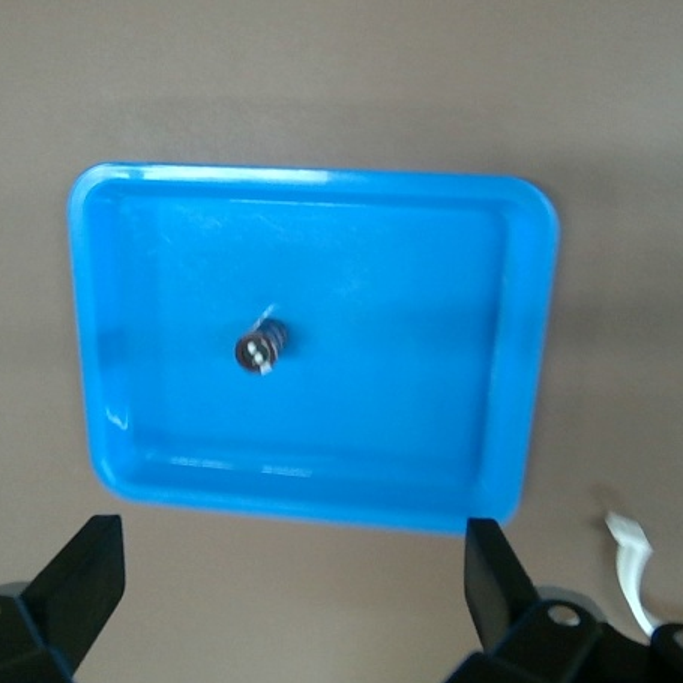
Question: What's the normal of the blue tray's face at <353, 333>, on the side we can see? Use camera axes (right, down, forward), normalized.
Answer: x=-0.09, y=0.29, z=-0.95

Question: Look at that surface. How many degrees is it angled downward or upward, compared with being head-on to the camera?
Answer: 16 deg down

